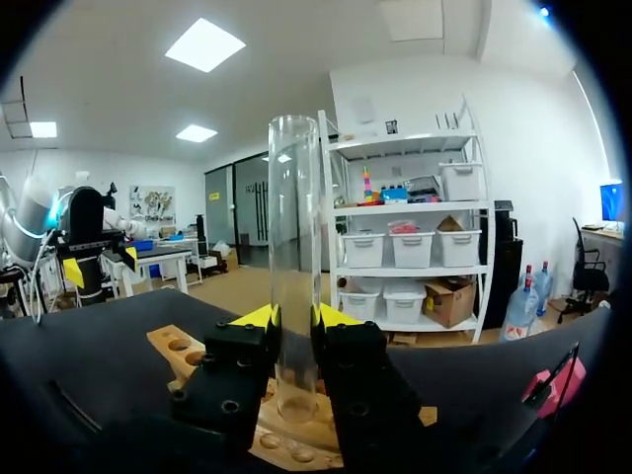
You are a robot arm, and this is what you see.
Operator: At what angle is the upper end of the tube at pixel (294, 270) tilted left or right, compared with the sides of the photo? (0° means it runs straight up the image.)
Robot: 2° left.
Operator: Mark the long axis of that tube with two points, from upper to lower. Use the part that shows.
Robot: (292, 115) and (300, 422)
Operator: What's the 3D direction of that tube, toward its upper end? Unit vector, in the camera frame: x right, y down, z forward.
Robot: x=-0.03, y=-1.00, z=0.08
